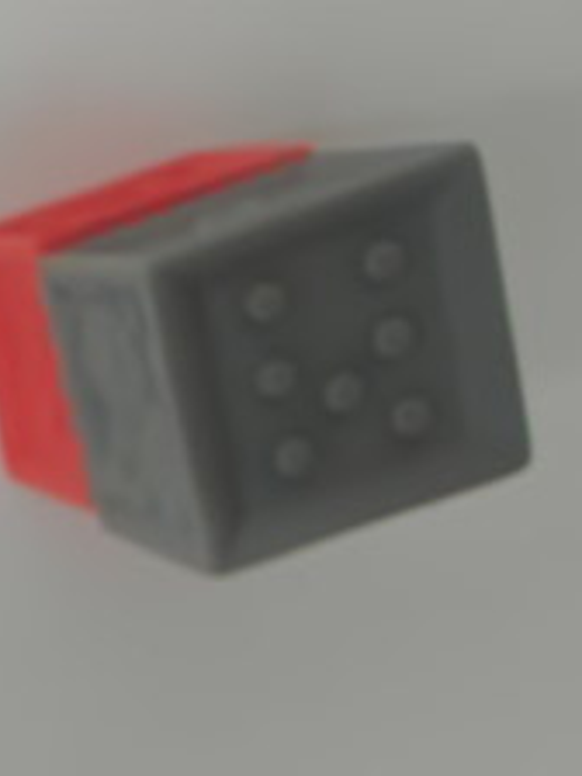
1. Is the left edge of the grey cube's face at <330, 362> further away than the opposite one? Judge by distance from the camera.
No
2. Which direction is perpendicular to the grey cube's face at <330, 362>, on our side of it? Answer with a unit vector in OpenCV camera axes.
[0.43, 0.08, -0.90]
